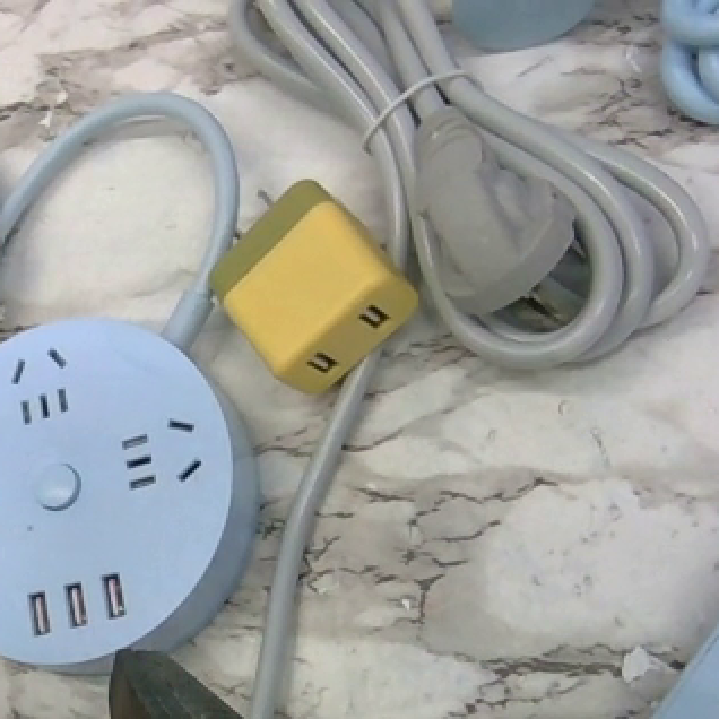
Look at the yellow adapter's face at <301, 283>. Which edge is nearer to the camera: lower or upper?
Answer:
lower
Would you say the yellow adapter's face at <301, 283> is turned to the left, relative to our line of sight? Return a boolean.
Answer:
true
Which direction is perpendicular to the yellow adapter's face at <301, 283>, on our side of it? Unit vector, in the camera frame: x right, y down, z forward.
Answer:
x=-0.42, y=-0.26, z=-0.87
